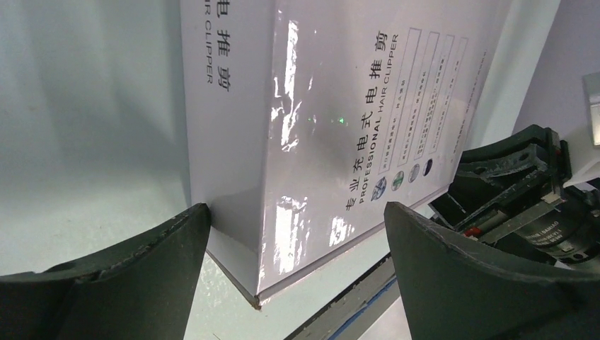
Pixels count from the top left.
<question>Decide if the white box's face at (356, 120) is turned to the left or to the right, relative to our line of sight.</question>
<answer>Right</answer>
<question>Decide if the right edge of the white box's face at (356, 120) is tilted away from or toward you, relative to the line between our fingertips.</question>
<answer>Away</answer>
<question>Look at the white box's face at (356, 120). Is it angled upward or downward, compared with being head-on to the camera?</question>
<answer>Down</answer>
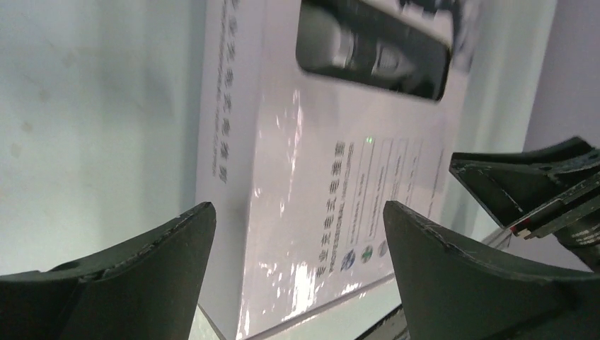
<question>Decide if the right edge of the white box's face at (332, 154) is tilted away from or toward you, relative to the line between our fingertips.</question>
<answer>Away</answer>
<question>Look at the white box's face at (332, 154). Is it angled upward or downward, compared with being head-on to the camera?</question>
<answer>Down</answer>
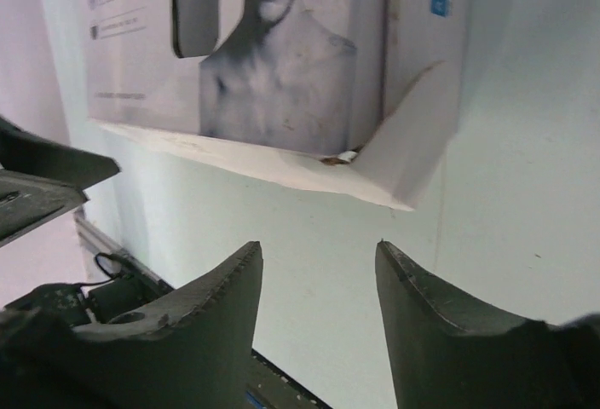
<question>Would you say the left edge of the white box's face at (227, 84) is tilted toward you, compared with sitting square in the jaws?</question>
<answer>No</answer>
